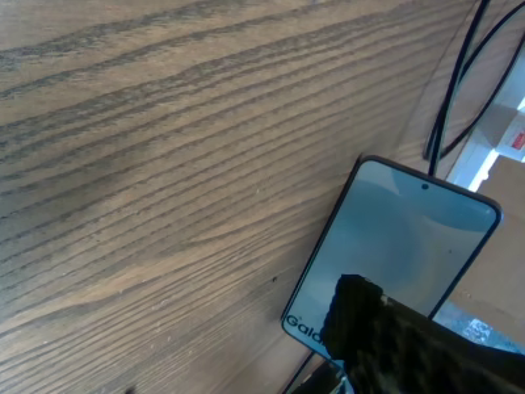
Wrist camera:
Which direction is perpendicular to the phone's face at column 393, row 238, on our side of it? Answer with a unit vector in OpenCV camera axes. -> x=-0.32, y=0.29, z=-0.90
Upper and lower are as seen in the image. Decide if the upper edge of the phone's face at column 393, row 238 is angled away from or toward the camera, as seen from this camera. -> toward
